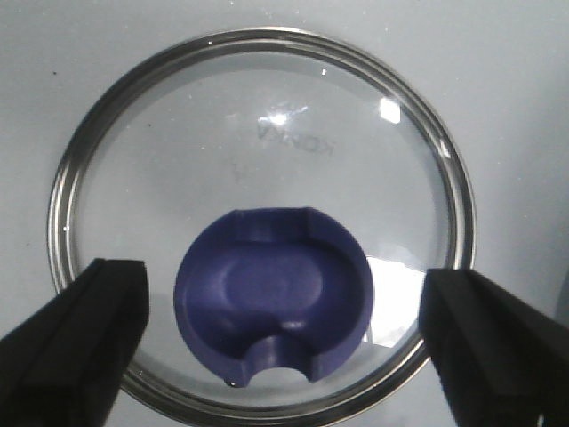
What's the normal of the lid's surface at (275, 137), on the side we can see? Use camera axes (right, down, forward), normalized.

[0.06, 0.23, -0.97]

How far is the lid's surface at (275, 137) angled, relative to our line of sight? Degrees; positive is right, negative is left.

2

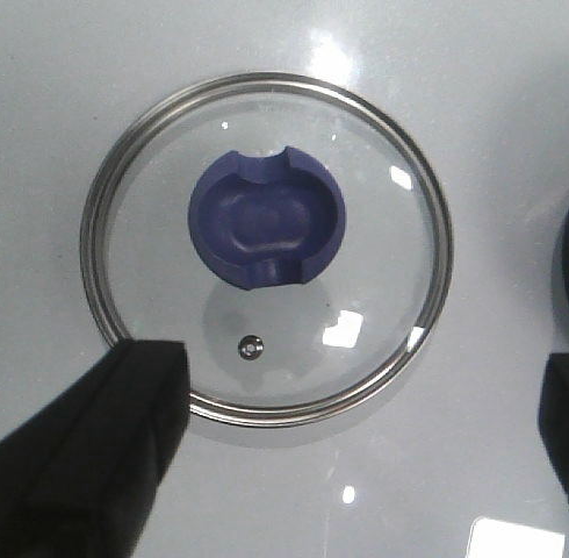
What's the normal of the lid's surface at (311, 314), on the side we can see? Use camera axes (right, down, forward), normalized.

[-0.05, -0.15, -0.99]

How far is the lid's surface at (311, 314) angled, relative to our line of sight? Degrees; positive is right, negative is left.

0

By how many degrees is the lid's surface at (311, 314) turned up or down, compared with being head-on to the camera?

5 deg up

